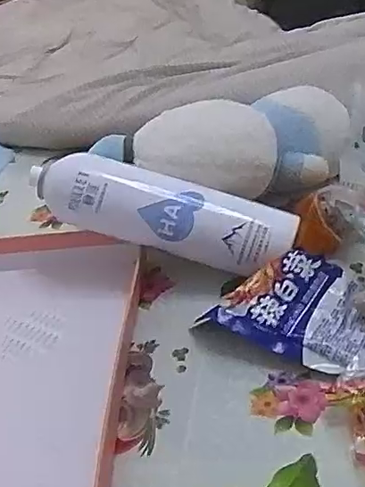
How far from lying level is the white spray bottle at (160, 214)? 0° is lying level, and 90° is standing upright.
16°

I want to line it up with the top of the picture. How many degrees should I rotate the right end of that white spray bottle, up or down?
turn it up by 16°

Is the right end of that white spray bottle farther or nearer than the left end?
nearer

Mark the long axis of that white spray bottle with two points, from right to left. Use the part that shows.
(291, 254) and (29, 177)

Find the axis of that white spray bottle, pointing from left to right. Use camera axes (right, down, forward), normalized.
x=0.95, y=0.30, z=-0.13

